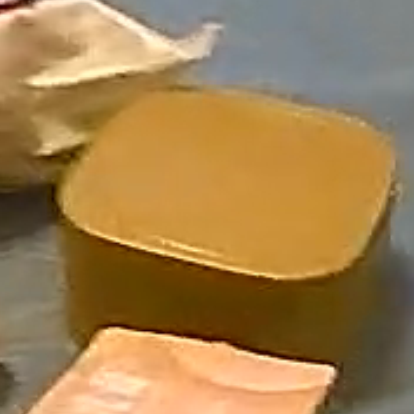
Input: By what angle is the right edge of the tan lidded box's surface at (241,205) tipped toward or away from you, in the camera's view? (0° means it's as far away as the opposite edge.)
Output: 5 degrees away.
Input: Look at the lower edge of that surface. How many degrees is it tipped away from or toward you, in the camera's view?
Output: 55 degrees toward.
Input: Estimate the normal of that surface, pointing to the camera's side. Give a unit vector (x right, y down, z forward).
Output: [0.04, -0.82, -0.58]
